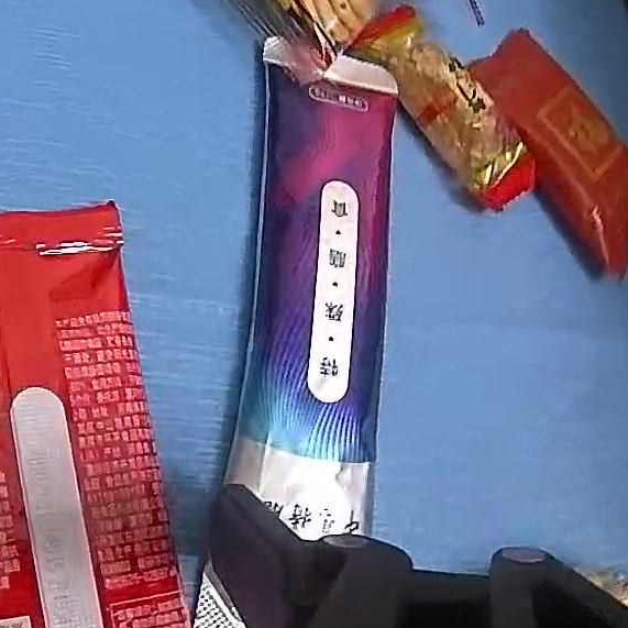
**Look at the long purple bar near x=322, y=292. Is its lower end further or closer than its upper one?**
closer

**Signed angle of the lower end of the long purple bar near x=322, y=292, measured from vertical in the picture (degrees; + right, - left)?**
-5

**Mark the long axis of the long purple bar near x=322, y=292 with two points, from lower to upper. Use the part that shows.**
x=293, y=536 and x=334, y=47

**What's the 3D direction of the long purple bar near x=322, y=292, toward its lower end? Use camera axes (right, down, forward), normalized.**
[-0.09, 0.92, -0.38]

